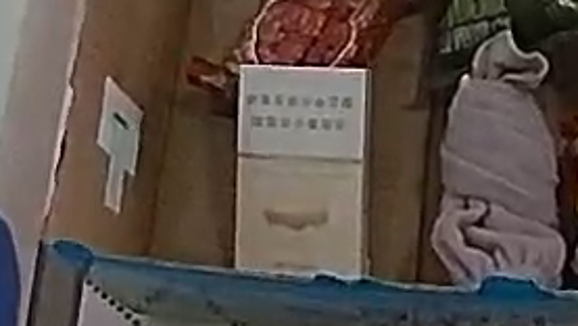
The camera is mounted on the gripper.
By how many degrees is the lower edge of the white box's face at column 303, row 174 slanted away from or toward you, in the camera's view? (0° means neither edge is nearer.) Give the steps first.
Normal (right, down, forward): [-0.29, 0.03, -0.96]
Result: away by 3 deg
